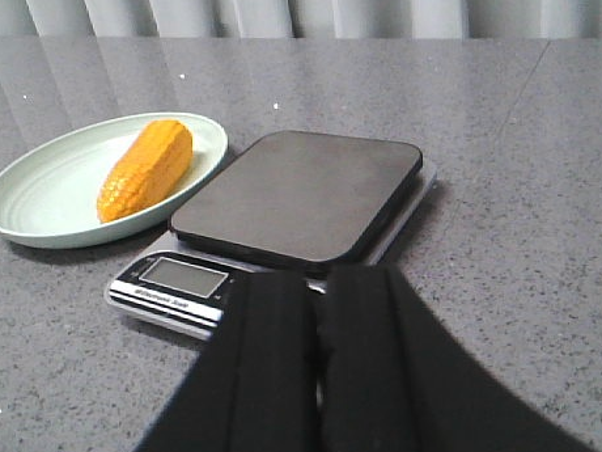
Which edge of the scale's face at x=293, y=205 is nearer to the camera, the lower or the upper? the lower edge
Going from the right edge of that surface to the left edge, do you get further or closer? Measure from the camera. further
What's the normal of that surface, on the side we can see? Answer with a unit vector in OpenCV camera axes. [-0.16, -0.81, -0.57]
